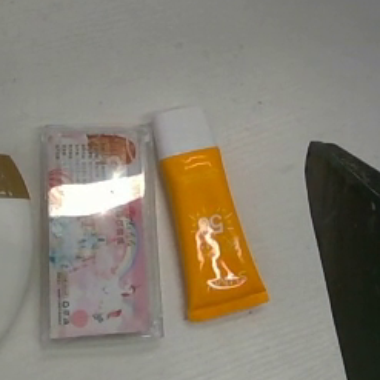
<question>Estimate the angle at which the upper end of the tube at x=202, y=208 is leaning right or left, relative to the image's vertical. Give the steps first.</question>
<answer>Ends: upper x=177, y=108; lower x=228, y=314
Result: left by 14 degrees</answer>
